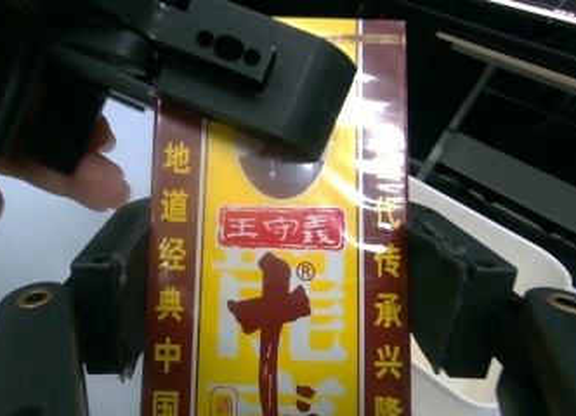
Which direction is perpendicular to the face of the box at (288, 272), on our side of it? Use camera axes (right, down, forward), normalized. x=0.13, y=-0.24, z=-0.96
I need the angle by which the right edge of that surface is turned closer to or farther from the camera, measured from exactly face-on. Farther from the camera by 8°.
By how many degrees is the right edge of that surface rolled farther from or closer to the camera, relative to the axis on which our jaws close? Closer to the camera by 1°.
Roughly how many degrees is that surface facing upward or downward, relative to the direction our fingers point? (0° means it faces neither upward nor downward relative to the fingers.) Upward by 32°.
